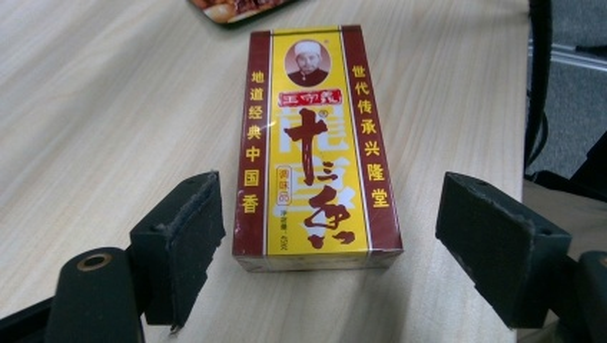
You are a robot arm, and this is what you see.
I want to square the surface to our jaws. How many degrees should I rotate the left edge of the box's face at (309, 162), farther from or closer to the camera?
turn it 3° closer to the camera
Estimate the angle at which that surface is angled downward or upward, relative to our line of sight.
31° upward
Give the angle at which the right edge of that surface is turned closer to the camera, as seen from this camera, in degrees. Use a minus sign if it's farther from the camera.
2
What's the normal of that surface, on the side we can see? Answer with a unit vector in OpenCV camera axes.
[-0.05, -0.49, -0.87]
